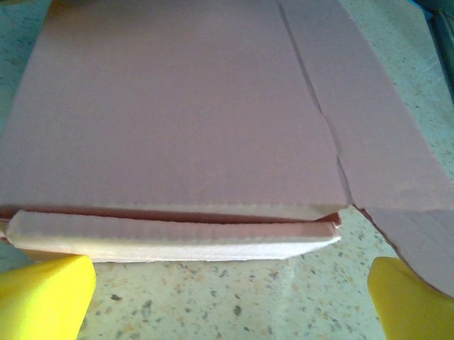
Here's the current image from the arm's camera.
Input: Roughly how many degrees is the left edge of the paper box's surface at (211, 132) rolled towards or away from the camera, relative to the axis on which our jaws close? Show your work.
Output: Normal (right, down, forward): x=0.17, y=-0.49, z=-0.85
Line between the fingertips: x=1.00, y=0.00, z=-0.02
Result: towards by 11°
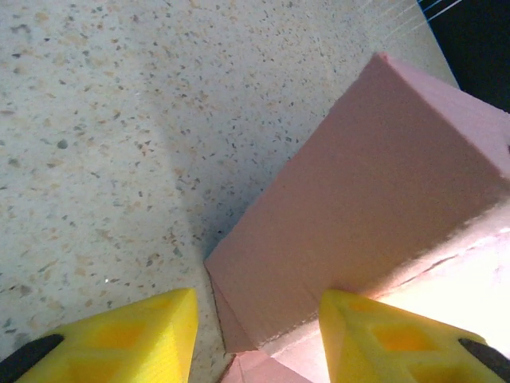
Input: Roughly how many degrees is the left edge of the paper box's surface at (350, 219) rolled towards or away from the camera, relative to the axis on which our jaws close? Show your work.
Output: Normal (right, down, forward): x=-0.72, y=0.13, z=-0.68
Line between the fingertips: x=1.00, y=0.00, z=-0.02
Result: away by 45°
